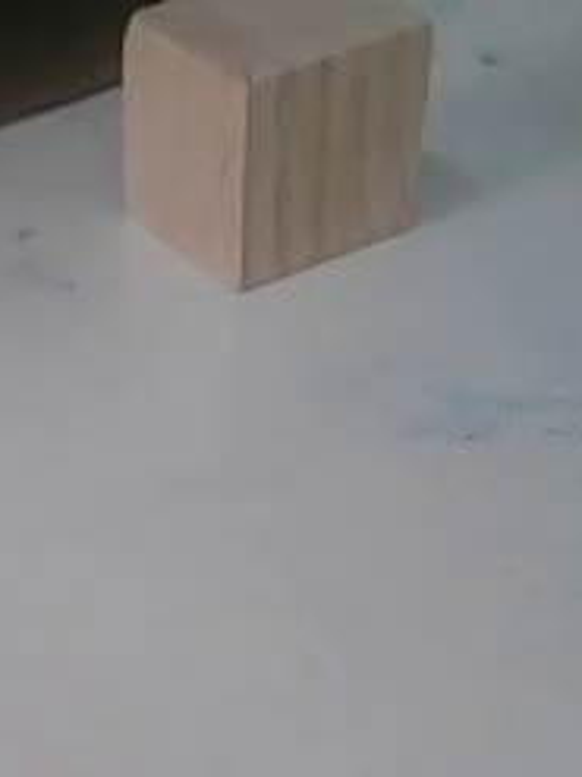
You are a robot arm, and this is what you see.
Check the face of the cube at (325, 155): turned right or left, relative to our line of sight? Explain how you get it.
Normal (right, down, forward): (0.59, 0.46, -0.66)
Result: right
